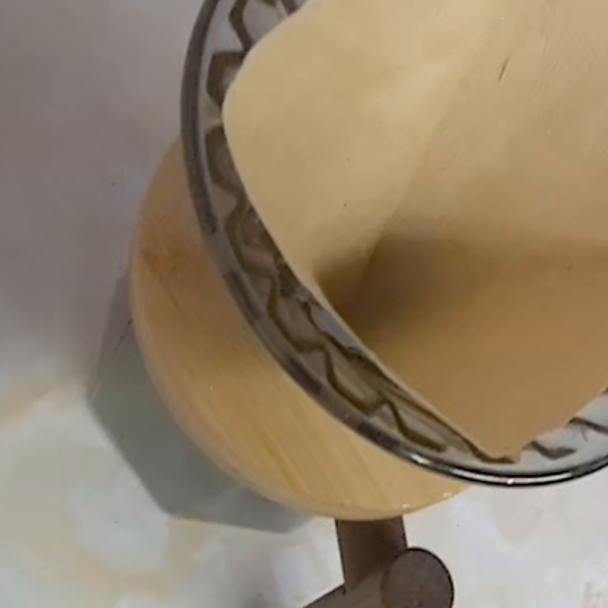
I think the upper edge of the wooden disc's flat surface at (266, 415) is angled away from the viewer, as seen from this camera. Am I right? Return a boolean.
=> True
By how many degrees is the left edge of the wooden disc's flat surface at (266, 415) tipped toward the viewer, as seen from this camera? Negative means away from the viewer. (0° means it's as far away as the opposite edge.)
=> 14
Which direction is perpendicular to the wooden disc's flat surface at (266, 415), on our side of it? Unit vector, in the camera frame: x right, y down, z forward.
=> [0.27, -0.28, -0.92]
